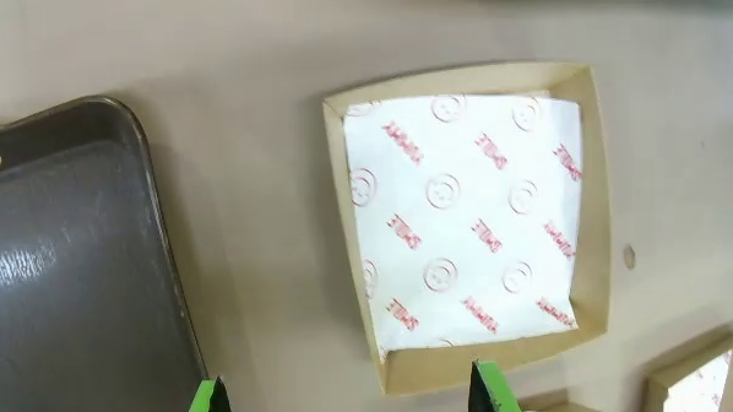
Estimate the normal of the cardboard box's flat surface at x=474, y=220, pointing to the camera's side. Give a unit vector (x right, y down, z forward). [0.10, 0.16, -0.98]
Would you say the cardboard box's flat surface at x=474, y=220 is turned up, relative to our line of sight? No.
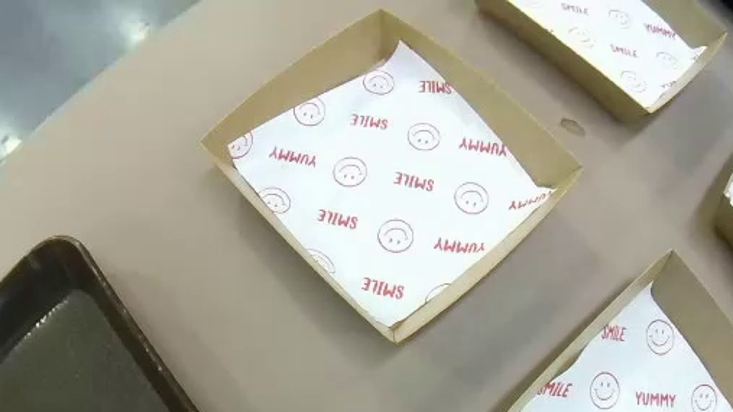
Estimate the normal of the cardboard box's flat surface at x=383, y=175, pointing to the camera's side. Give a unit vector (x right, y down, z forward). [-0.02, -0.41, -0.91]
